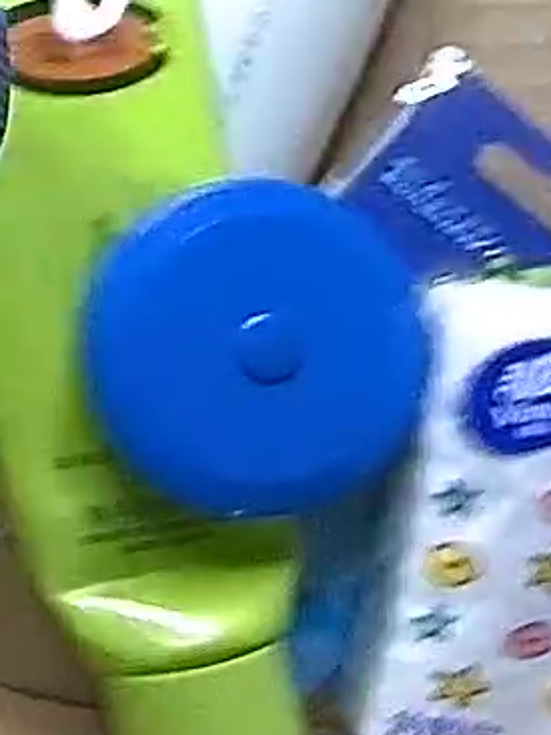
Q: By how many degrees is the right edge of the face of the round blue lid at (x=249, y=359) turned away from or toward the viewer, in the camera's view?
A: 13° away from the viewer
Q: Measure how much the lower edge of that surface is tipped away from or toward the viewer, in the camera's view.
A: 0°
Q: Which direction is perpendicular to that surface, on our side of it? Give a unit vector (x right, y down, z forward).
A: [0.25, 0.00, -0.97]
